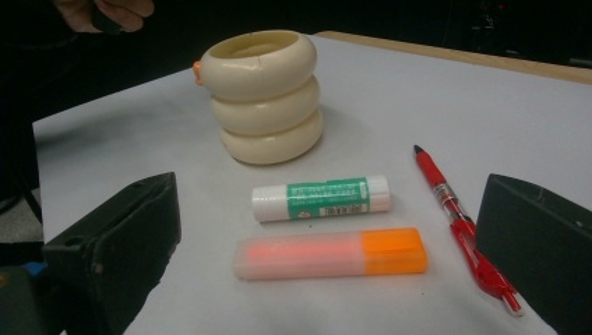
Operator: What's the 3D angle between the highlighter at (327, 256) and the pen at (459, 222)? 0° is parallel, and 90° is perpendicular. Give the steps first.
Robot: Ends: left (233, 261); right (425, 250)
Axis, right to left (right, down, forward): (-0.99, 0.09, 0.12)
Other ends: upper (416, 145); lower (510, 318)
Other axis, lower to upper: (0.01, -0.62, 0.79)
Result: 88 degrees
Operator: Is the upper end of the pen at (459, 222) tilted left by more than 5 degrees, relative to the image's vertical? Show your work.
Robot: Ends: upper (416, 145); lower (510, 318)
Result: yes
